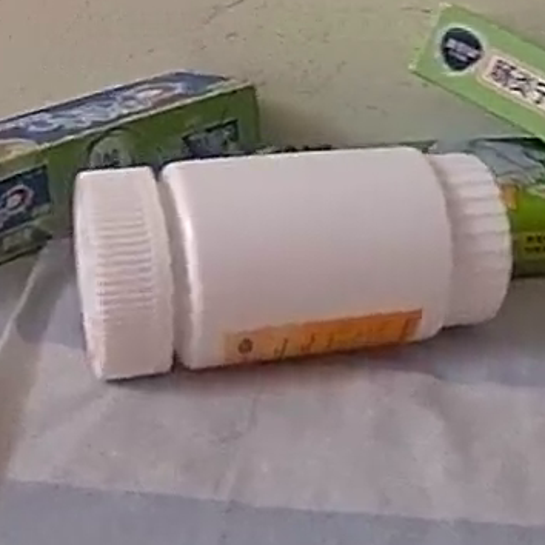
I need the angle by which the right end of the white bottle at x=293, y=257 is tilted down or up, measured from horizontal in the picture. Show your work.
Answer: Ends: right x=510, y=239; left x=77, y=278
Result: up by 5°
